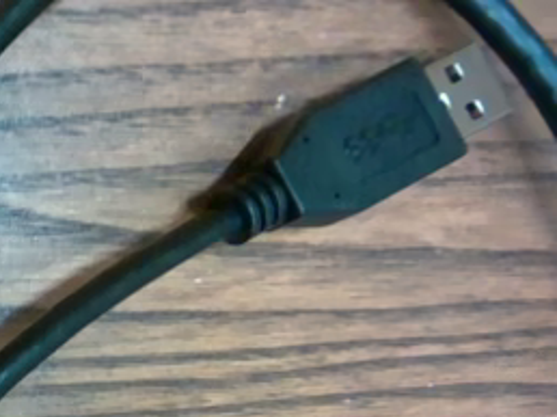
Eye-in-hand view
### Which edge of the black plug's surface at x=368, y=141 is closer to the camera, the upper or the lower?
lower

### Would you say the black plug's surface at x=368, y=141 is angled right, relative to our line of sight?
yes

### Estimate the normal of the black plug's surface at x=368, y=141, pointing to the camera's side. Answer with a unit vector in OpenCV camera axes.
x=0.63, y=-0.16, z=-0.76

